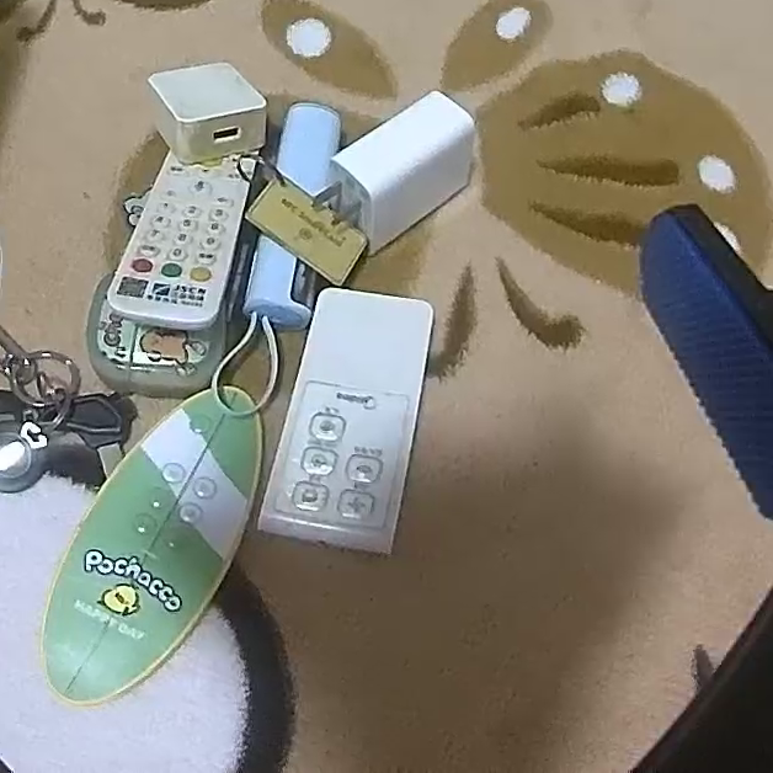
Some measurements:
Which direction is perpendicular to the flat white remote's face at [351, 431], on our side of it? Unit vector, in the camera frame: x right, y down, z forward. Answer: x=0.04, y=-0.35, z=-0.93
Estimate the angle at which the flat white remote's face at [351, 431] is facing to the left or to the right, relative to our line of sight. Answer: 0°
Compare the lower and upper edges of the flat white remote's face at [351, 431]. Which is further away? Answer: upper
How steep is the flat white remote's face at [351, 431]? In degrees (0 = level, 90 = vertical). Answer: 2°
